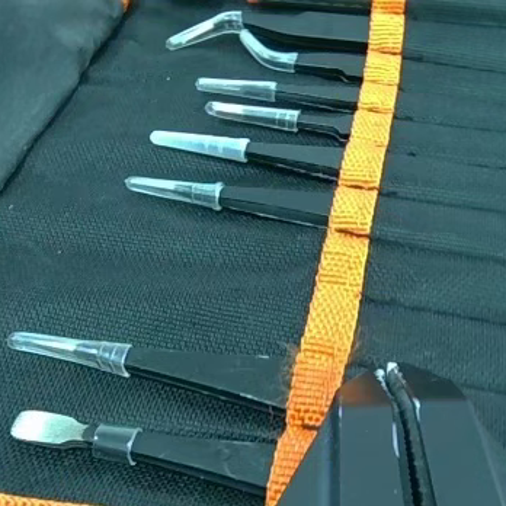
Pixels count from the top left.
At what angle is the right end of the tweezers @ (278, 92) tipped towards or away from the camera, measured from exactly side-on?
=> towards by 15 degrees
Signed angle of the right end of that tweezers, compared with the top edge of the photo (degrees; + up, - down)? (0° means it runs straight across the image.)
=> -6
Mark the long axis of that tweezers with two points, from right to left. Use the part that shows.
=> (358, 101) and (195, 84)
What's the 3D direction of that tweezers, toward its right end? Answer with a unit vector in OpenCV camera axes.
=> [0.96, 0.12, -0.27]
